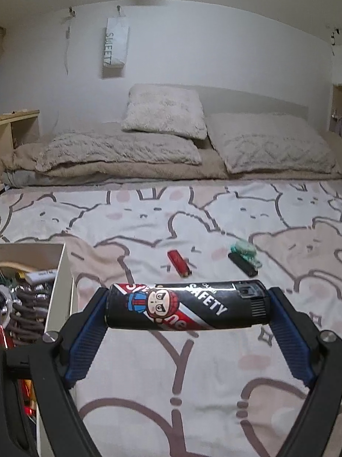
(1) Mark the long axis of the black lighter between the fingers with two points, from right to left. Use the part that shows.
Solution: 271,300 and 102,308
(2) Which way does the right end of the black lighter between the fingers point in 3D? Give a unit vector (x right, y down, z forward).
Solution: x=1.00, y=-0.05, z=-0.05
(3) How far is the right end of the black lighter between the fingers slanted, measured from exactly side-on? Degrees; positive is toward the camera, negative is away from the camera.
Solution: 0
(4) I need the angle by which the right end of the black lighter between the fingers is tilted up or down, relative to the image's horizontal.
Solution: Up by 3°.
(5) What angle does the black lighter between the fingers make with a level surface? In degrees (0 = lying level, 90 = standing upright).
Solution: 3°.
